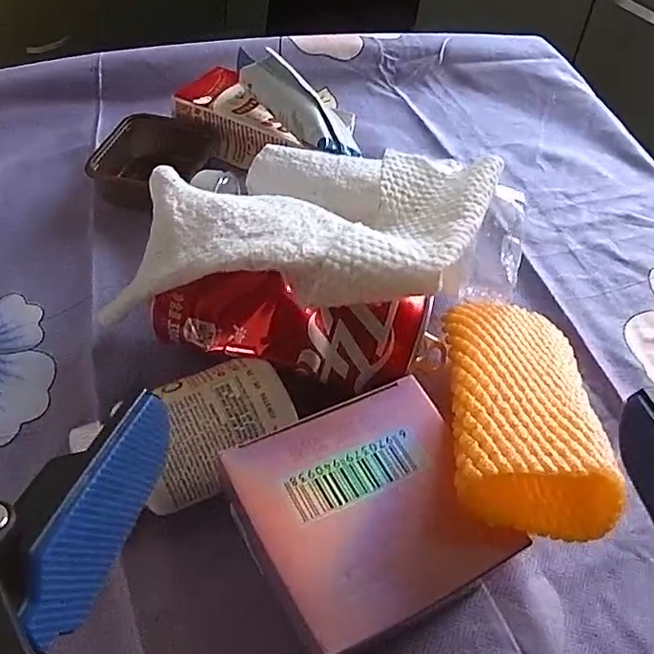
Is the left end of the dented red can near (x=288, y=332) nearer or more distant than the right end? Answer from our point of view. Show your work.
Ends: left (x=155, y=294); right (x=423, y=366)
Axis, right to left (right, down, forward): [-0.96, -0.24, 0.17]
Result: more distant
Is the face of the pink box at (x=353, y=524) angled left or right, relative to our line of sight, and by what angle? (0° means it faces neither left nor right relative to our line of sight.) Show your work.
Normal (right, down, forward): [0.09, -0.61, -0.79]
Result: right by 7°
